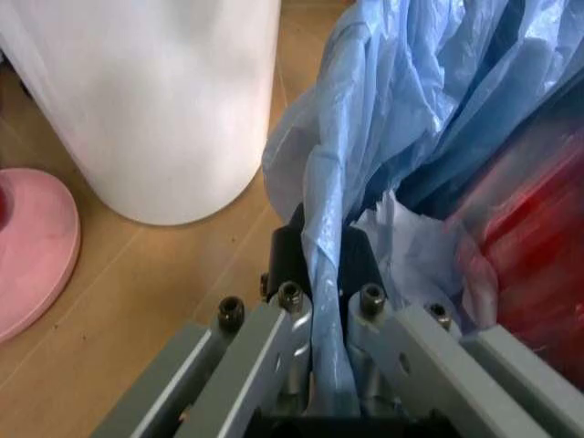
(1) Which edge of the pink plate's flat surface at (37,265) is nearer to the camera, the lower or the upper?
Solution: The lower edge
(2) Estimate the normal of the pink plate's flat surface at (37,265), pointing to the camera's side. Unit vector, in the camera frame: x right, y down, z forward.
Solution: x=0.00, y=-0.49, z=-0.87
